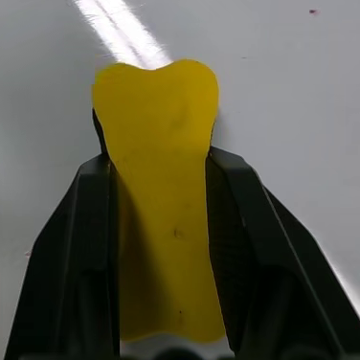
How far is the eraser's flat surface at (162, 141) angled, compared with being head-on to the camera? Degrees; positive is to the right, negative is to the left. 4
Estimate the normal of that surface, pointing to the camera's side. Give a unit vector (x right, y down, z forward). (0.12, -0.06, -0.99)
